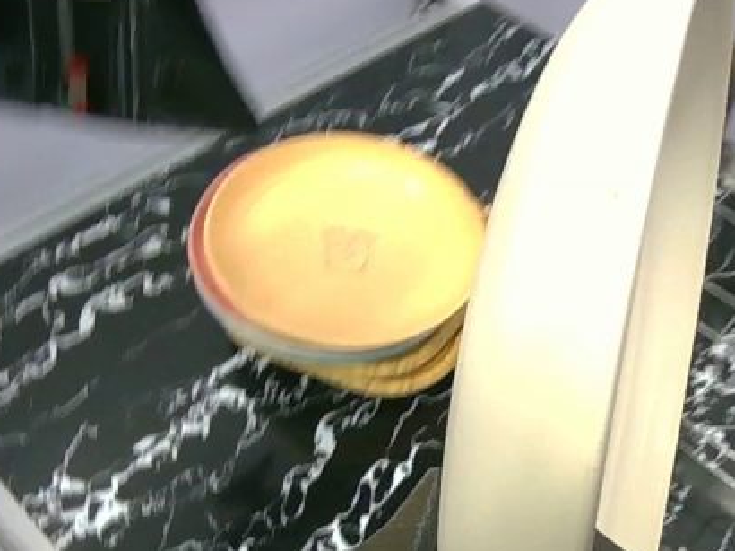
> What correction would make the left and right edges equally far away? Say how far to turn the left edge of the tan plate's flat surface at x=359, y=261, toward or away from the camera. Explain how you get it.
Normal (right, down, forward): (-0.03, -0.65, -0.76)
Result: Turn it 3° toward the camera.
